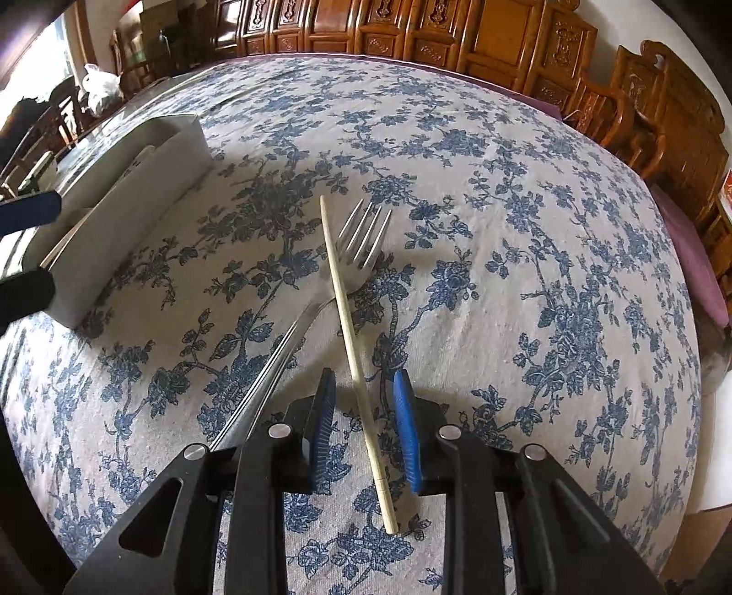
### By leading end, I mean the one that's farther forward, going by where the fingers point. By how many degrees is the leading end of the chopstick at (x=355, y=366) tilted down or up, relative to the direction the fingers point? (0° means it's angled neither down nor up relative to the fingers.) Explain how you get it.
Ends: upper (x=321, y=195); lower (x=394, y=534)
Axis, lower to upper (right, down, forward): [-0.22, -0.86, 0.46]
Fingers: [-0.01, -0.22, 0.98]
Result: up by 49 degrees

